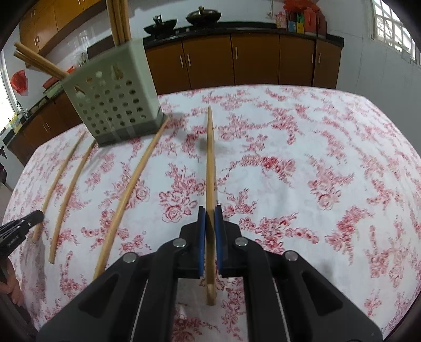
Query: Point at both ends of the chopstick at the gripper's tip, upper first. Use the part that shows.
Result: (x=210, y=105) and (x=210, y=305)
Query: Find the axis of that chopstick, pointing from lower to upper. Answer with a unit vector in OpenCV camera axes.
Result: [0.00, -0.76, 0.65]
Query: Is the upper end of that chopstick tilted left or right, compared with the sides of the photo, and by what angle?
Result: 0 degrees
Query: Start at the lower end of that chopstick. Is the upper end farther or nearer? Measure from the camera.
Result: farther
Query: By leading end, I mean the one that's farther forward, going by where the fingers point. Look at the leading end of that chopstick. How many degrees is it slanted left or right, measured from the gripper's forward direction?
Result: 0 degrees
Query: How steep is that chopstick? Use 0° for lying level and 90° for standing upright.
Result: 0 degrees
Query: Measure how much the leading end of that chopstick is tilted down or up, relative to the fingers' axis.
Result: 35 degrees up
